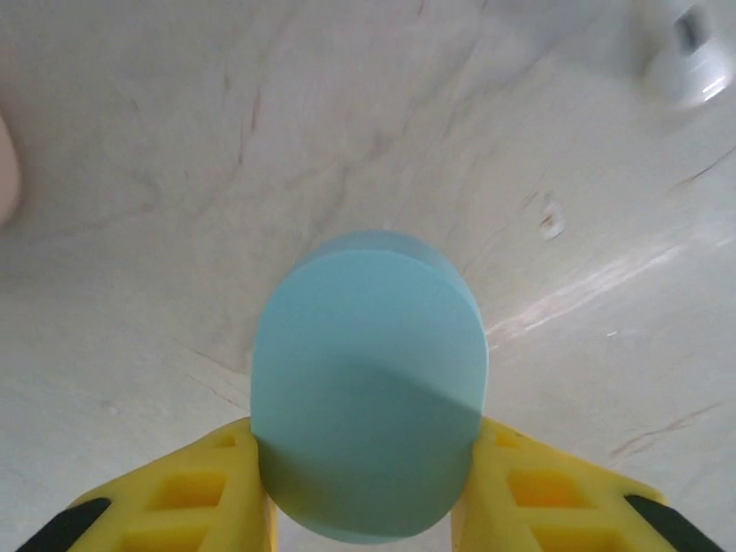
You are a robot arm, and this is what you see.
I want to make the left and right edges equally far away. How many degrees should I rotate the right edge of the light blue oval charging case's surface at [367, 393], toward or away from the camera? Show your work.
Normal (right, down, forward): (-0.06, 0.22, -0.97)
Result: Turn it 4° away from the camera.
